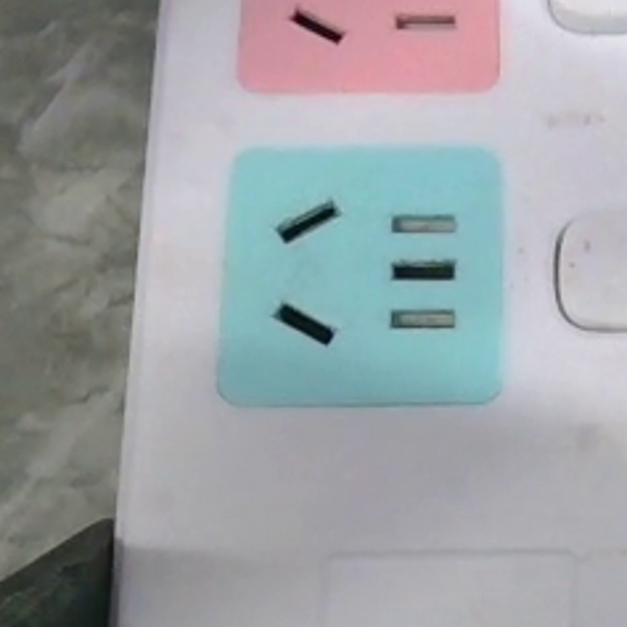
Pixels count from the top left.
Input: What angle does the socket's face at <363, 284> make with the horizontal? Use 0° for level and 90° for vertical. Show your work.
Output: Normal (right, down, forward): (-0.17, -0.39, -0.90)
Up: (-0.14, -0.26, -0.96)
Result: 8 degrees
